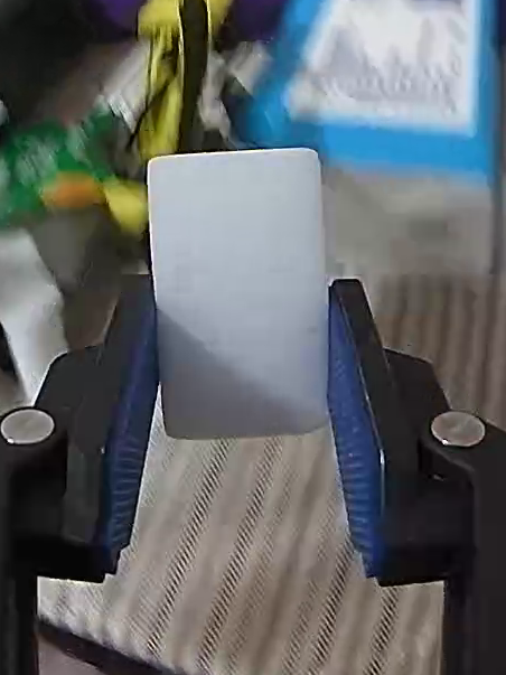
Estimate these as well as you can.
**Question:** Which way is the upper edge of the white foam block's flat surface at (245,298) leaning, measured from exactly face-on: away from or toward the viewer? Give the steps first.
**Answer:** Normal (right, down, forward): (-0.01, 0.26, -0.97)
Result: Toward the viewer.

